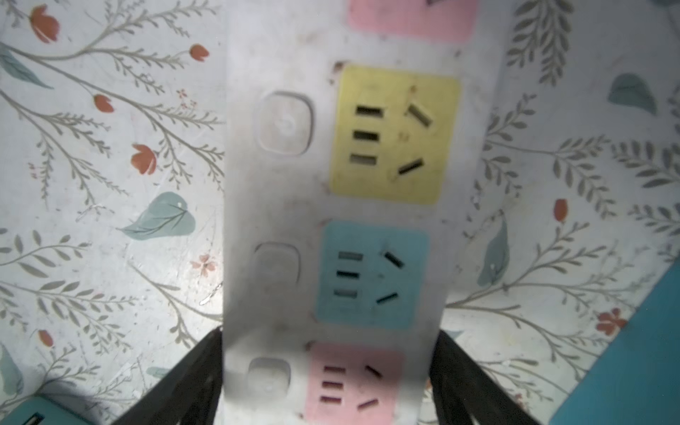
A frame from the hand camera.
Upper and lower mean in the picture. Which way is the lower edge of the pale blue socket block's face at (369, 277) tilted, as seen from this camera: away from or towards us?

Away

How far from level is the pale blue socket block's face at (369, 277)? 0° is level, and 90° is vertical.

2°

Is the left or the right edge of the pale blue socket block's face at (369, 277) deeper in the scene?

Right

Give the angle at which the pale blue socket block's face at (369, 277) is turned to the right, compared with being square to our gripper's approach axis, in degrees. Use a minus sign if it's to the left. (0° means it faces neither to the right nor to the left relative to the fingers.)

1

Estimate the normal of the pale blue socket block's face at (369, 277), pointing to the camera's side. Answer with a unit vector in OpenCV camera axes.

x=0.08, y=0.25, z=-0.96

